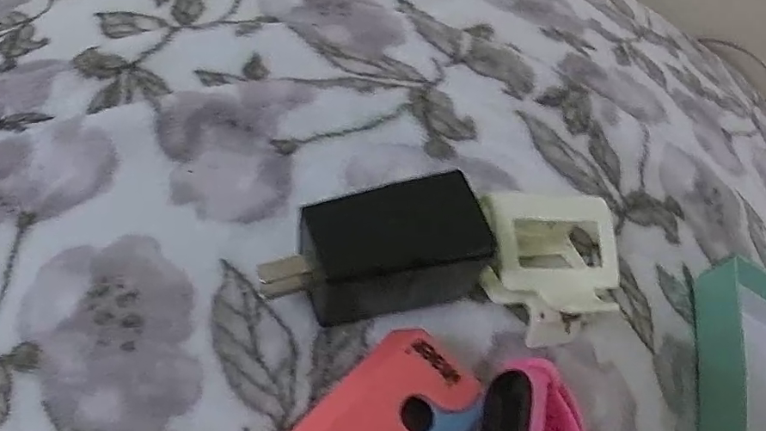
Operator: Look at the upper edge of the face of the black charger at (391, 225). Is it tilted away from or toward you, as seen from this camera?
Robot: Away.
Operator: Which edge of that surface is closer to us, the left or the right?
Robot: Left.
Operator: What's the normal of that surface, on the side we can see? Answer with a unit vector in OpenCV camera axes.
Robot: x=0.14, y=-0.50, z=-0.86
